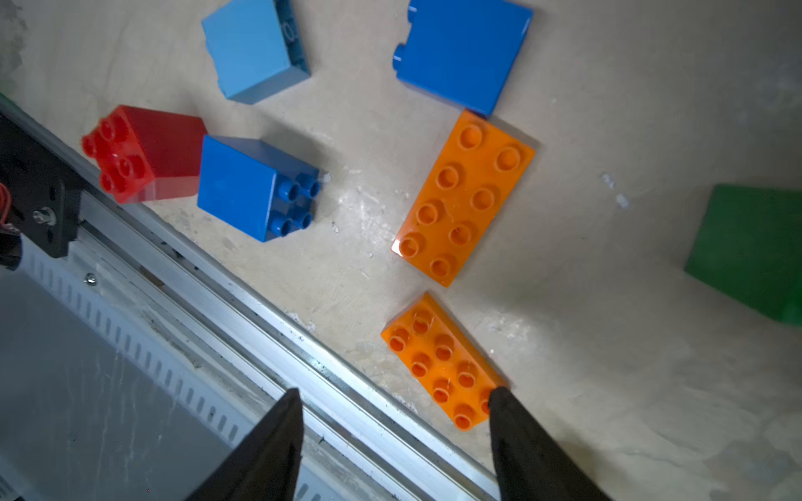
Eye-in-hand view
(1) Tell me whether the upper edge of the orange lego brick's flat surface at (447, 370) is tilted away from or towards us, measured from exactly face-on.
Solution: Towards.
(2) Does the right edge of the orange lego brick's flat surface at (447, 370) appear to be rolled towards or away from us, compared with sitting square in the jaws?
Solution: Towards.
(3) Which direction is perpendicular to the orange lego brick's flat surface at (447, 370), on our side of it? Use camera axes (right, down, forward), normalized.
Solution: x=-0.22, y=0.22, z=-0.95
